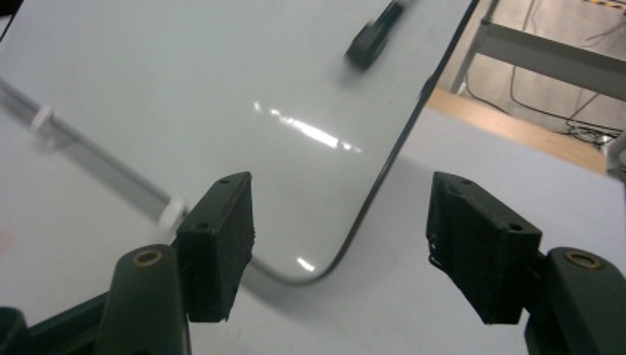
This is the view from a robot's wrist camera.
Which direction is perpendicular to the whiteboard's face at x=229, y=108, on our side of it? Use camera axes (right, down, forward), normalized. [-0.29, -0.15, -0.95]
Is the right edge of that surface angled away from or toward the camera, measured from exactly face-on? Toward.
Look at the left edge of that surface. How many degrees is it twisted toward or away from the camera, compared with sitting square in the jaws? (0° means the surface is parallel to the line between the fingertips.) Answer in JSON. {"direction": "away", "degrees": 17}
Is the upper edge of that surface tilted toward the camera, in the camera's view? Nope.
